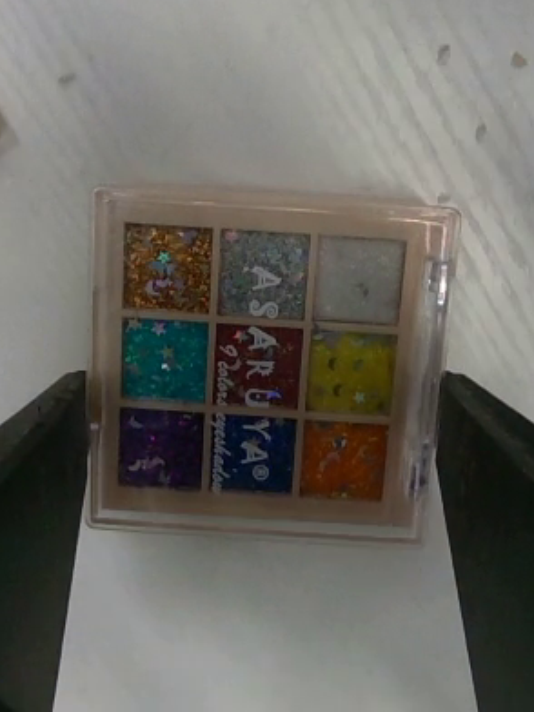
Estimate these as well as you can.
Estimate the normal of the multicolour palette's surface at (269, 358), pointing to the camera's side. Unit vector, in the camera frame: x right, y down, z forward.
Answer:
(-0.02, 0.19, -0.98)
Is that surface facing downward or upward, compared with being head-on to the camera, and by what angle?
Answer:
11° down
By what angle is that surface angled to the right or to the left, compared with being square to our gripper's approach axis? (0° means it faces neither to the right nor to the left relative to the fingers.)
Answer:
1° left
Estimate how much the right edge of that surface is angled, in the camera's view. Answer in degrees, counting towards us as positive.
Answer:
1
